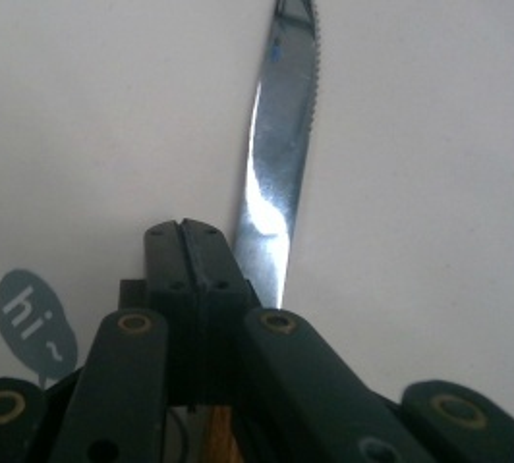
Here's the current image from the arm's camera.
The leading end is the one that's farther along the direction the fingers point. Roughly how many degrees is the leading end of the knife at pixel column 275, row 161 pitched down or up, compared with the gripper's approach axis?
65 degrees up.
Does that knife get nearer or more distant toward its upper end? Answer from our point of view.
More distant.
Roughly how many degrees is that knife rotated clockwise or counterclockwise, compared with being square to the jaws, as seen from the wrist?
11 degrees clockwise.
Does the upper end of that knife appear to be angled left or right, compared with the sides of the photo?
Right.
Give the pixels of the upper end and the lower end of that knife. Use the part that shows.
column 298, row 0 and column 254, row 303
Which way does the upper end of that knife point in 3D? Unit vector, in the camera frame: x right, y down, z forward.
[0.14, -0.98, 0.16]
